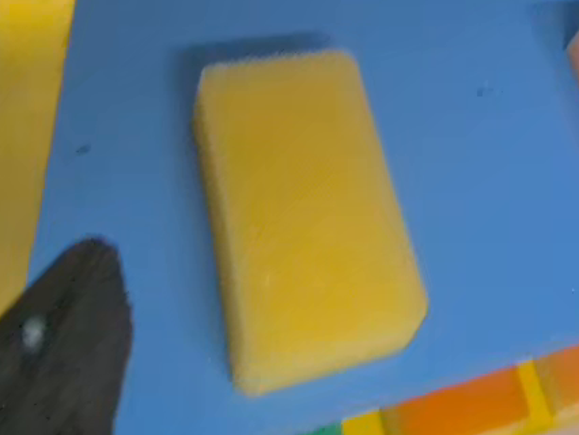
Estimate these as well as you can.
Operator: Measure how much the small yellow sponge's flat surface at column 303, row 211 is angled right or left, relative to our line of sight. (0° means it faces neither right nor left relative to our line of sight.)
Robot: 11° right.
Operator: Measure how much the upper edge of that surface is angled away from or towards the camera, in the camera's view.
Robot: 25° away.
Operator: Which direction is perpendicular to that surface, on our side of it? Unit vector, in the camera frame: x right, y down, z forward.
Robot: x=0.17, y=-0.41, z=-0.89
